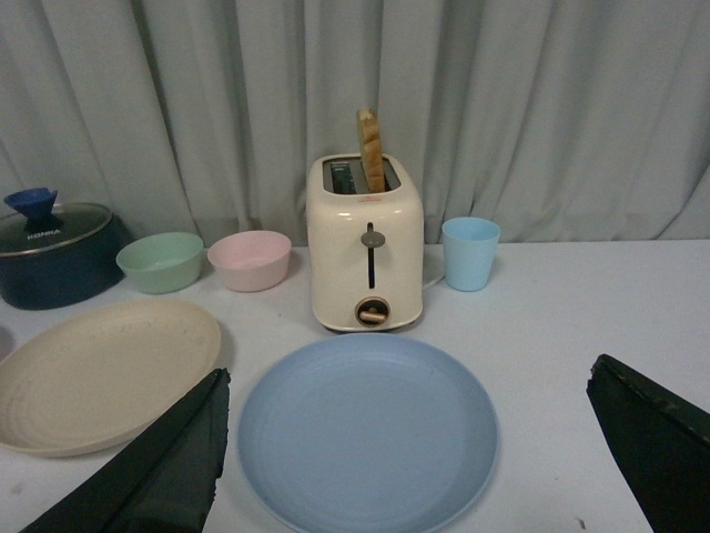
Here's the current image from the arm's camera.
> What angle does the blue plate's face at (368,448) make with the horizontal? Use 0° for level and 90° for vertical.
1 degree
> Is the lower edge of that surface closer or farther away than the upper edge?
closer
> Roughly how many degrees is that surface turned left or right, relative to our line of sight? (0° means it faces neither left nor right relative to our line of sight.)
0 degrees
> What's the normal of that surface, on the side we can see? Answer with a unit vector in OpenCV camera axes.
(-0.01, -0.86, -0.50)
